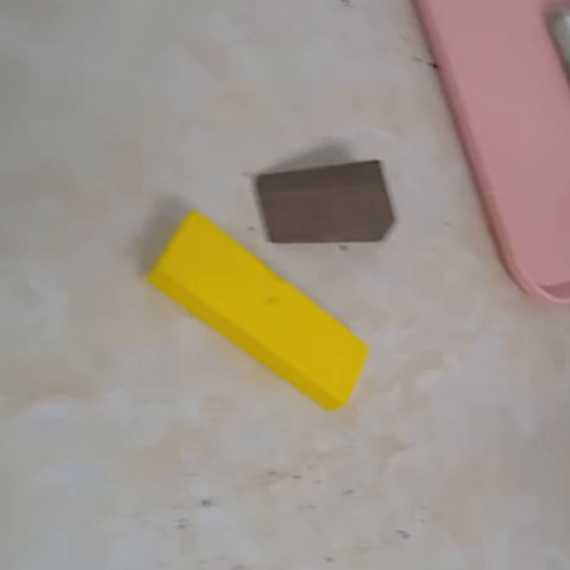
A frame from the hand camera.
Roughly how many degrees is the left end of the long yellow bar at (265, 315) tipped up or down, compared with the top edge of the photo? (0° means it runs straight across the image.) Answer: up by 38 deg
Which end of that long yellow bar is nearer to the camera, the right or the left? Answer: the left end
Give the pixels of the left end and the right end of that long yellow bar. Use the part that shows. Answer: (168, 240) and (356, 386)
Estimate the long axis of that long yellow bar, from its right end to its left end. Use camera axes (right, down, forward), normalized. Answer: (-0.77, -0.59, -0.23)
